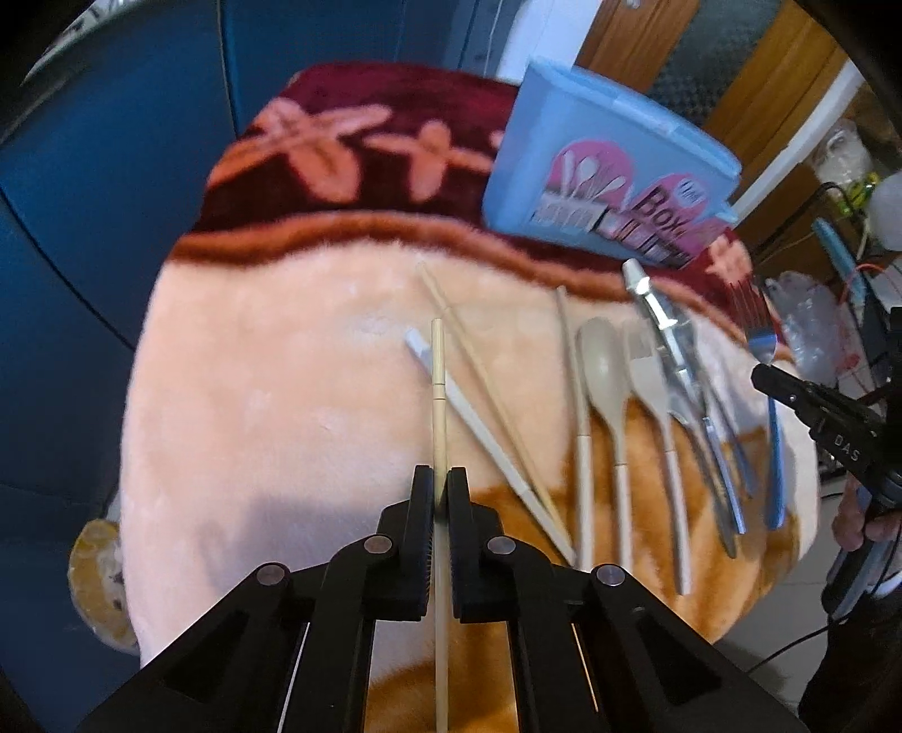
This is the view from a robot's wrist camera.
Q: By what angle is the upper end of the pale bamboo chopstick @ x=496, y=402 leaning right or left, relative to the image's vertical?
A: 28 degrees left
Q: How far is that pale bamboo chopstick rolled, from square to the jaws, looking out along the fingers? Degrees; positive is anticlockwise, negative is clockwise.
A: 30
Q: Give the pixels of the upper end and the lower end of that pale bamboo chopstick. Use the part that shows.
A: x=420, y=263 and x=566, y=542
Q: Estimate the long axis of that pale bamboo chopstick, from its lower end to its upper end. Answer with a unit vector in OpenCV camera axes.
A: [-0.44, -0.86, 0.26]
